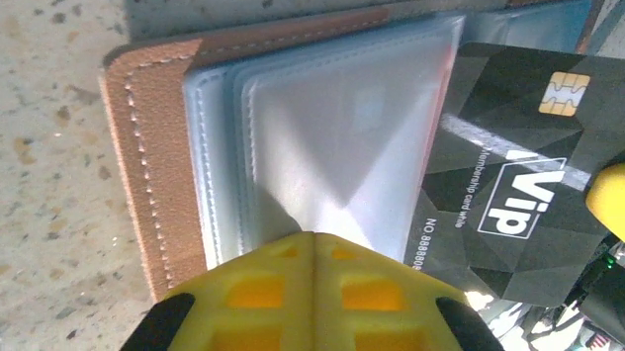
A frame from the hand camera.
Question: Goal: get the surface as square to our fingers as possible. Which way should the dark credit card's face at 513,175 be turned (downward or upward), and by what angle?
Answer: Turn it 1 degree down

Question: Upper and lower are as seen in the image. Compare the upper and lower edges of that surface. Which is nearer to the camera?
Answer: Upper

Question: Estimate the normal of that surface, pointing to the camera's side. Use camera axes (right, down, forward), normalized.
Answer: (-0.16, 0.57, -0.81)

